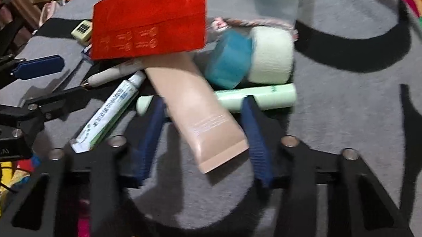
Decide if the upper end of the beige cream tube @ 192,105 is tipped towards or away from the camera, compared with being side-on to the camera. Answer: away from the camera
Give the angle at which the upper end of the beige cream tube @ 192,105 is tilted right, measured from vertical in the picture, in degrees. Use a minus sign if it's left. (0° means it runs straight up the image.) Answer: -34
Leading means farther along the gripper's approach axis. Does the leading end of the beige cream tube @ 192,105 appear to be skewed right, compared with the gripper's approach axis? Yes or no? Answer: no
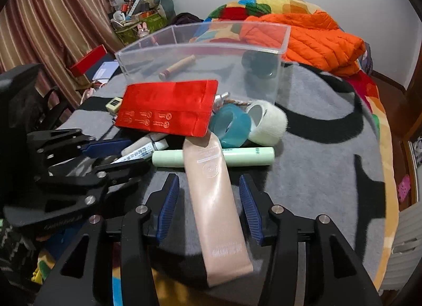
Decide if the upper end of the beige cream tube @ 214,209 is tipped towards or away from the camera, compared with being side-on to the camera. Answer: away from the camera
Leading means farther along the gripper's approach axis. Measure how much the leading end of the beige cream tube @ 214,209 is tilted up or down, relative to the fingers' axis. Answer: up by 38 deg
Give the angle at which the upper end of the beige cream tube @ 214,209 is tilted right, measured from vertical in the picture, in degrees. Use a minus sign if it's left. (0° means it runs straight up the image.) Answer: -12
